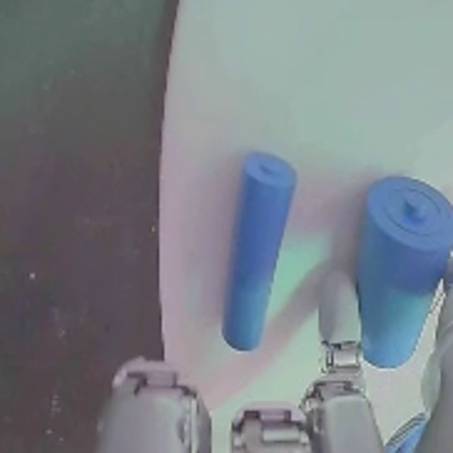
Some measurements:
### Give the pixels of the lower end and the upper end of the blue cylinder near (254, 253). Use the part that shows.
(238, 349) and (275, 158)

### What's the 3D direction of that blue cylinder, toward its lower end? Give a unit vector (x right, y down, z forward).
x=-0.14, y=0.84, z=0.52

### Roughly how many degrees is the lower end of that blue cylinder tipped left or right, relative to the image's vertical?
11 degrees left.

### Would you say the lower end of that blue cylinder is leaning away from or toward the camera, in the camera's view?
Away from the camera.

